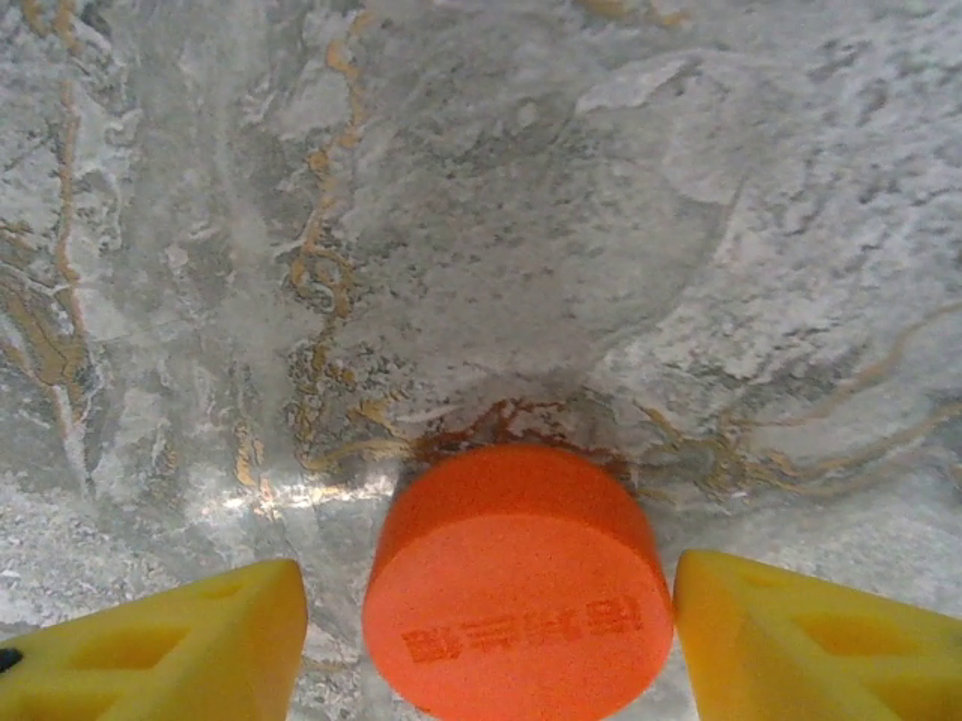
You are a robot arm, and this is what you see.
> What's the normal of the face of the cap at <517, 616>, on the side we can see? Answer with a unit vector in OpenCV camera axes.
[-0.02, 0.36, -0.93]
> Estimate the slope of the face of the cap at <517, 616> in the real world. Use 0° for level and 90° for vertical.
2 deg
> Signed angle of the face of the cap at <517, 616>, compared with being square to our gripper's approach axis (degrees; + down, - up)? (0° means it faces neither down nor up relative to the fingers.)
-4
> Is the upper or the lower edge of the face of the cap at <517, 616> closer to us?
upper
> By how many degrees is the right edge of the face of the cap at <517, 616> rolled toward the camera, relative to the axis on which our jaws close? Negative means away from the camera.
1
